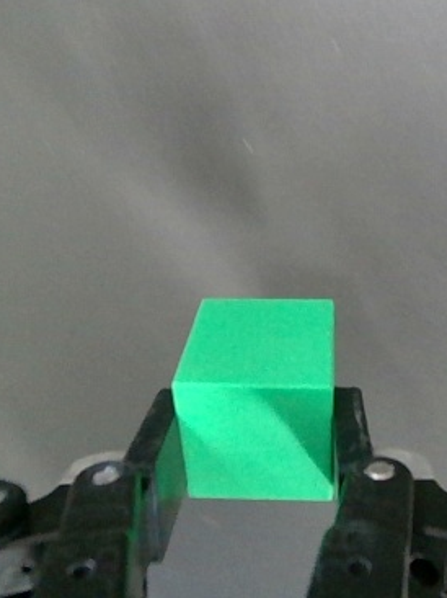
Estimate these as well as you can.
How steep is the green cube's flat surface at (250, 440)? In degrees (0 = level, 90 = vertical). 7 degrees
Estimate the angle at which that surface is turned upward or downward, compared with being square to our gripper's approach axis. Down by 15 degrees
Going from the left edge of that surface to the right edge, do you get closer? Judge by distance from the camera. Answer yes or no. Yes
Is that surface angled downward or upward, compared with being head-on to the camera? Down
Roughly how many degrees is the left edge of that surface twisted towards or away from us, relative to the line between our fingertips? Away by 4 degrees
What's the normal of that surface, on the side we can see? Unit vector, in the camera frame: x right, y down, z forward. (-0.17, 0.47, -0.87)
